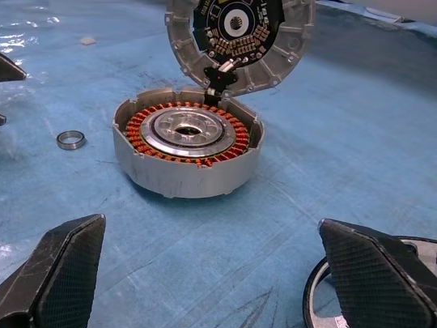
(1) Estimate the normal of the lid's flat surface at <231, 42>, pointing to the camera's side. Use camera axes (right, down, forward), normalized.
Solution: [-0.09, 0.42, -0.90]
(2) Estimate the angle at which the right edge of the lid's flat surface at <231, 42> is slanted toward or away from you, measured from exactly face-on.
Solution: 3° toward
